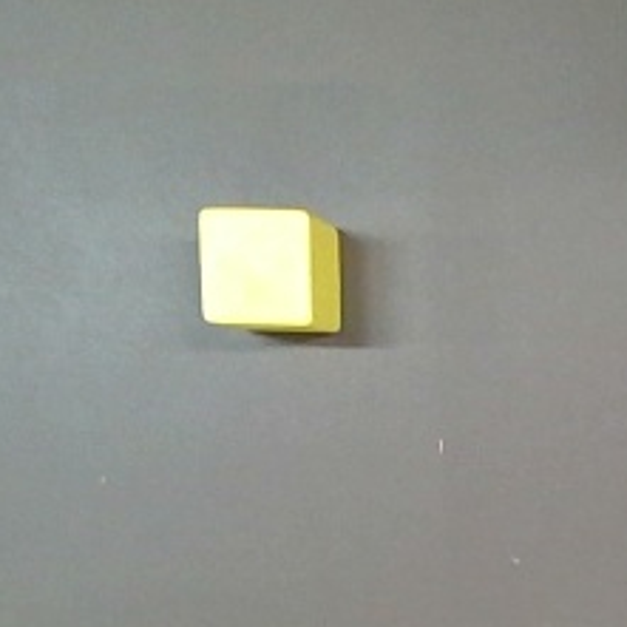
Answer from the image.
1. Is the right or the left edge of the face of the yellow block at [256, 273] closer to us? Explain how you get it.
Normal (right, down, forward): (-0.27, -0.07, -0.96)
Result: right
